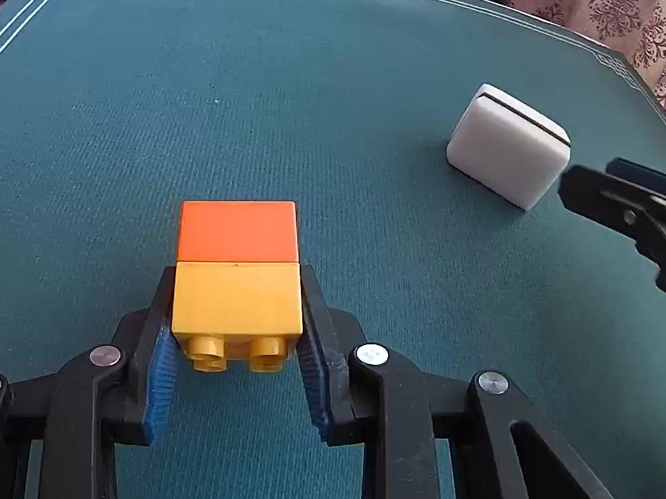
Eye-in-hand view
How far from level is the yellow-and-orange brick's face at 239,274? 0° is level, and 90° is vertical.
6 degrees.

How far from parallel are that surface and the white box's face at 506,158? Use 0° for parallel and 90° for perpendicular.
86 degrees.

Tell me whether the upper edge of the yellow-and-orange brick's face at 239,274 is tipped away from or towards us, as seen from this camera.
Away from us.

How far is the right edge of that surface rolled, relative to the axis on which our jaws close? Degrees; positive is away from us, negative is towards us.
-1

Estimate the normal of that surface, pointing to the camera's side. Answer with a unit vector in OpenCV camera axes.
x=0.19, y=-0.45, z=-0.87

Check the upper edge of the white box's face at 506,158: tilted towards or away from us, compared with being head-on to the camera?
Towards us.

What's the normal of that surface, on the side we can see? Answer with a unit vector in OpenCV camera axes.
x=-0.47, y=0.69, z=-0.55

